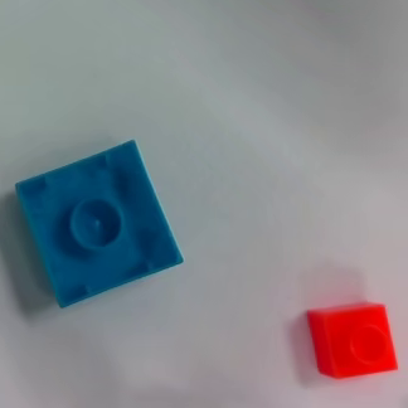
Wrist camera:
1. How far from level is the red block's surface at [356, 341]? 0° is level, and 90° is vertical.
3 degrees
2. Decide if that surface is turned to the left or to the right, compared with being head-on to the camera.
to the right
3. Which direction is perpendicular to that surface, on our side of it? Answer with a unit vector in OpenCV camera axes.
[0.21, -0.08, -0.97]
